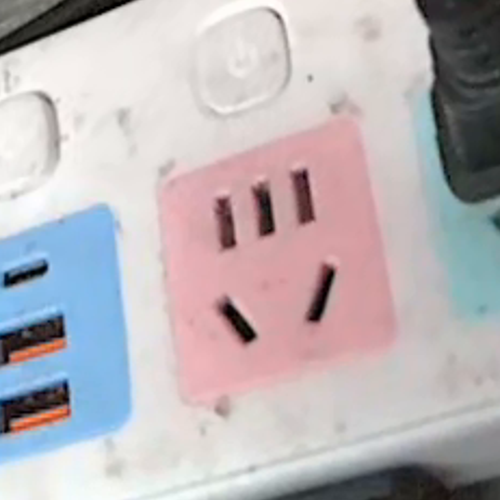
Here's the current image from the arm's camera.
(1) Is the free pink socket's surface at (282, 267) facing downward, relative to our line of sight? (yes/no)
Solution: No.
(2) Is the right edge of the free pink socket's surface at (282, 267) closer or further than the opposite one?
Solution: Closer.
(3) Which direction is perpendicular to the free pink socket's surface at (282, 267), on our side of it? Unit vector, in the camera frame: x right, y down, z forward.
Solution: [-0.43, -0.29, -0.85]
